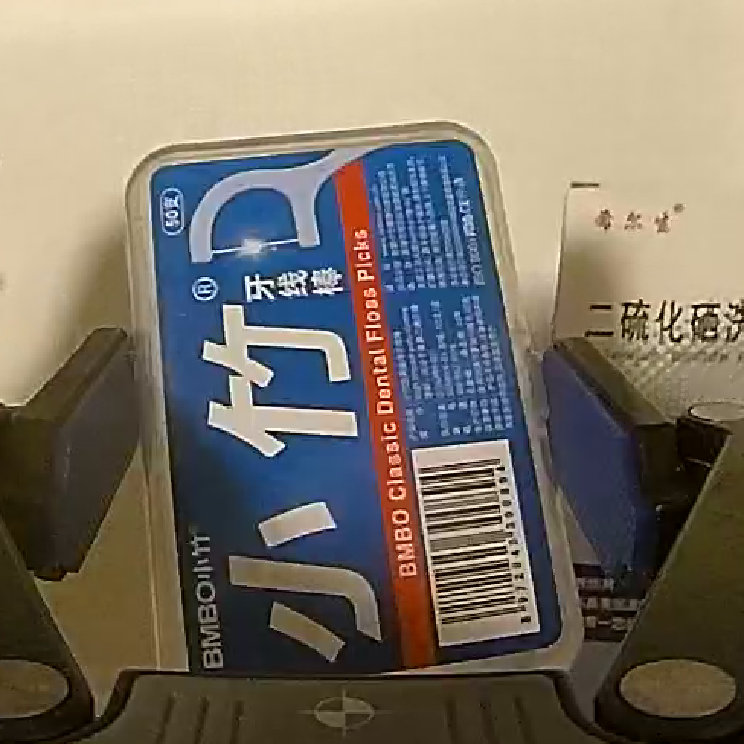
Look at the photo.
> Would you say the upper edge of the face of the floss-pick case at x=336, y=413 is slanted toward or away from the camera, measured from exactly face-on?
away
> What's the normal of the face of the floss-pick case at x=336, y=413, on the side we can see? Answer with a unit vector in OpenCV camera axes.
[0.01, -0.30, -0.95]
